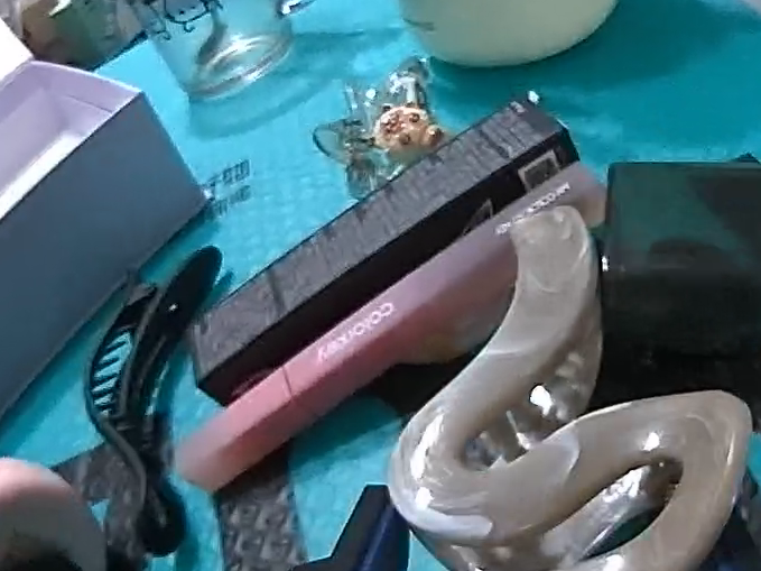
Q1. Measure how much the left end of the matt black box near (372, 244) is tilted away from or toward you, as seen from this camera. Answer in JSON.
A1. {"direction": "away", "degrees": 4}

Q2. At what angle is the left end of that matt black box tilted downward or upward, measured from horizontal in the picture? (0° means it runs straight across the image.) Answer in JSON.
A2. {"direction": "down", "degrees": 36}

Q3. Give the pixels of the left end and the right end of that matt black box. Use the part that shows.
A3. (194, 379) and (558, 118)

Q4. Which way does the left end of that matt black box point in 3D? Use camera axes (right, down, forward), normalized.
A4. x=-0.81, y=0.58, z=0.08

